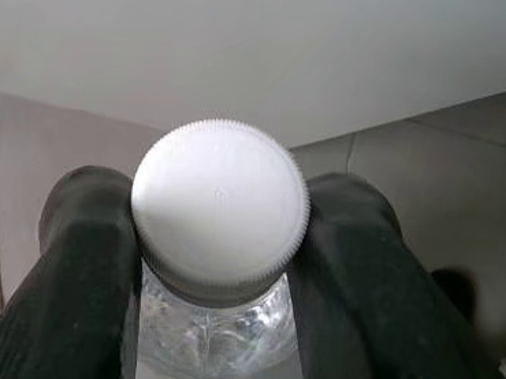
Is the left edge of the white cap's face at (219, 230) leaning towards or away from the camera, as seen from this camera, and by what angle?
Towards the camera by 1 degree.
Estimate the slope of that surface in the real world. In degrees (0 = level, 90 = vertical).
6 degrees.
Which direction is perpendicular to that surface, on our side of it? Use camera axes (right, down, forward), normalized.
x=0.07, y=0.04, z=-1.00
